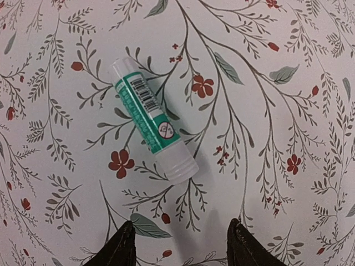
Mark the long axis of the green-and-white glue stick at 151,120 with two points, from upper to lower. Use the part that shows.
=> 116,60 and 187,179
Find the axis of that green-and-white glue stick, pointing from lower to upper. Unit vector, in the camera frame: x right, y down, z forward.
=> [-0.52, -0.85, -0.06]
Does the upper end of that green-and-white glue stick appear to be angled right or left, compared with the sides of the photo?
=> left
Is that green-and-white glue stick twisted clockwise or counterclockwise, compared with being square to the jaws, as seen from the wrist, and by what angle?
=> 31° counterclockwise
